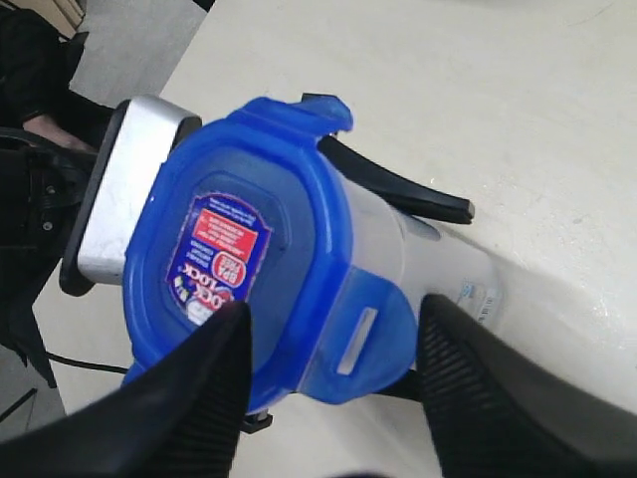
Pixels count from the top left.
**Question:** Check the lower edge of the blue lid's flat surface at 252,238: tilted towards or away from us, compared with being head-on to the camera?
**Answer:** Towards.

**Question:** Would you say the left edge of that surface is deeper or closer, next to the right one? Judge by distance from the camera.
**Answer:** Deeper.

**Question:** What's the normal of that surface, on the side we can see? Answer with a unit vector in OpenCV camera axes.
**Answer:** (-0.57, -0.19, -0.80)

